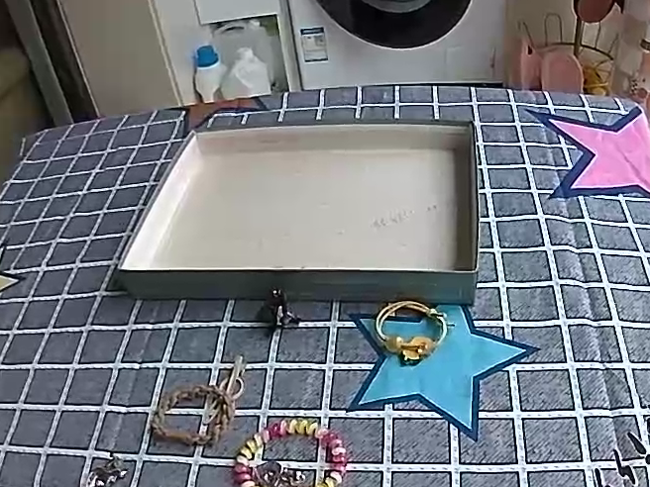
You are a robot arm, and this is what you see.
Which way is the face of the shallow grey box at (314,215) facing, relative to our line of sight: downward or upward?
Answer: Up.
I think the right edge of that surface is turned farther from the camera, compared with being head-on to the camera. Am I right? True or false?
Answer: False.
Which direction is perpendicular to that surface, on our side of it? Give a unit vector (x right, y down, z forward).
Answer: x=-0.14, y=-0.73, z=-0.67
